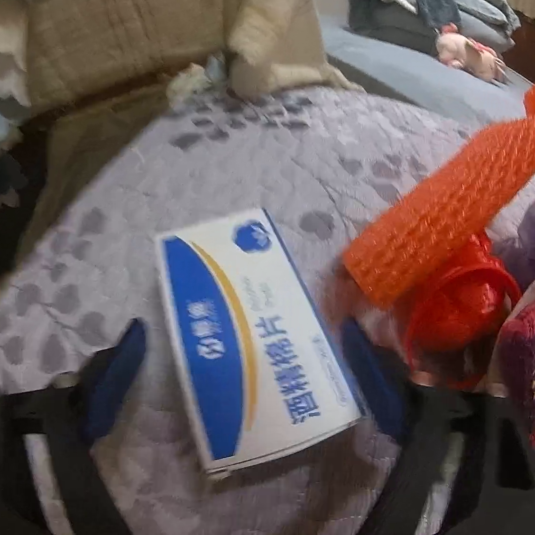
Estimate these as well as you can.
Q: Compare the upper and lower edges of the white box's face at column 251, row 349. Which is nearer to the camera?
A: lower
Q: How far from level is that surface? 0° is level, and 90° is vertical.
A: 1°
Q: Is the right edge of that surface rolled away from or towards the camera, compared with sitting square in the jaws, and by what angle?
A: 3° towards
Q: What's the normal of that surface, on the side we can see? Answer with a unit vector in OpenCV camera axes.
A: (0.03, -0.56, -0.83)
